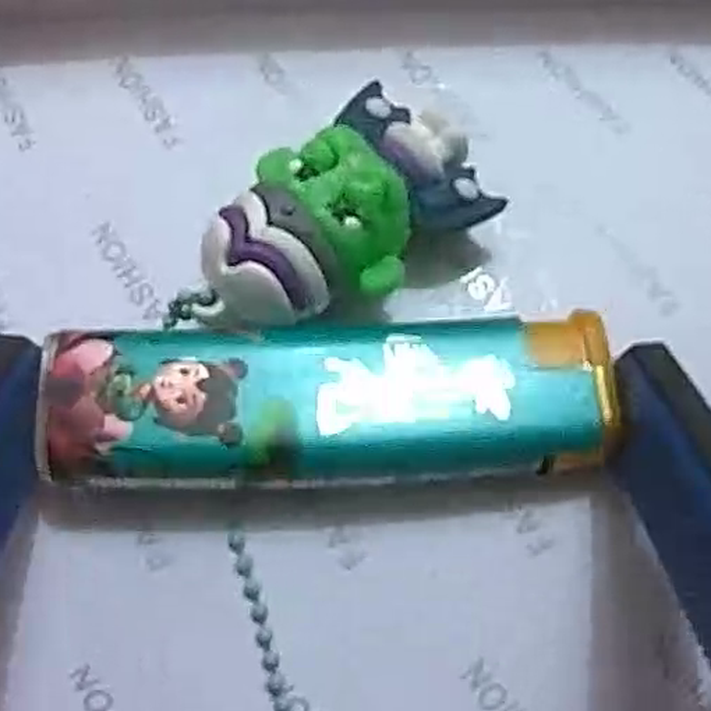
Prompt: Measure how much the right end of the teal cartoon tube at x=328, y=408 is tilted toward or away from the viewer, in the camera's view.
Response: Away by 3 degrees.

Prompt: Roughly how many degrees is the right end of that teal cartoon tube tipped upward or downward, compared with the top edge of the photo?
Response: Up by 2 degrees.

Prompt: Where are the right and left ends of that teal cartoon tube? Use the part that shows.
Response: x=618, y=385 and x=37, y=409

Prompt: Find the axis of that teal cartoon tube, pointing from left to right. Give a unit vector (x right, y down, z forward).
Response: x=1.00, y=-0.04, z=0.08

